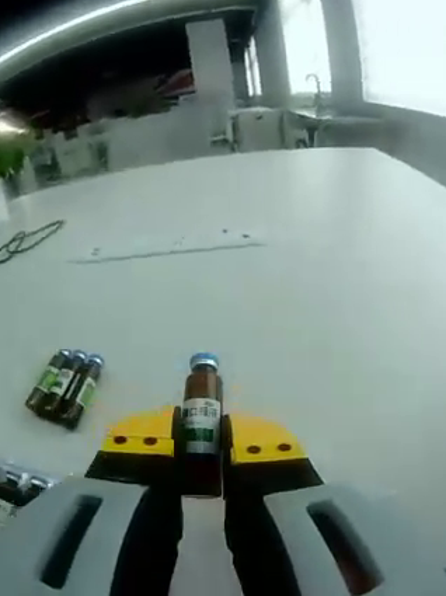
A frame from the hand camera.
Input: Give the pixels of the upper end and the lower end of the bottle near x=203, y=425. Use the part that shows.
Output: x=204, y=354 and x=202, y=495
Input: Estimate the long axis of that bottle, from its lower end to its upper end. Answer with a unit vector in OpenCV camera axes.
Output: x=-0.03, y=-0.66, z=0.75
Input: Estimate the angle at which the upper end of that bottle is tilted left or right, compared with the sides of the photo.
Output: 1° right.
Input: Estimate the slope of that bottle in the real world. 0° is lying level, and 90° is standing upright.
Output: 3°.
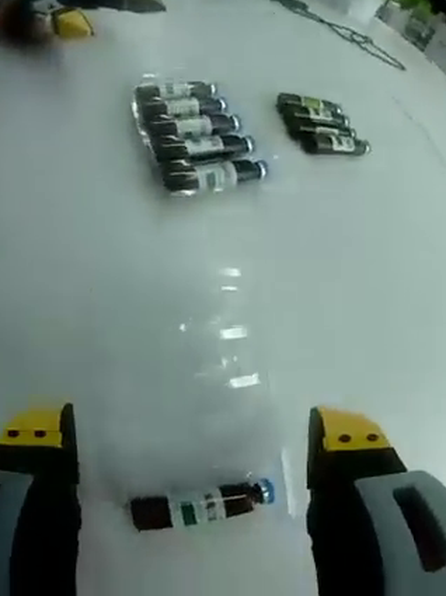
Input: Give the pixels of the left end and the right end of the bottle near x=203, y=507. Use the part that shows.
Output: x=131, y=516 and x=273, y=489
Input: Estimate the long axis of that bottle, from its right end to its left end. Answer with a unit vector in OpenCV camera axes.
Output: x=-0.95, y=0.09, z=-0.30
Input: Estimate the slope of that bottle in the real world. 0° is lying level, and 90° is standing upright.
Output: 3°.
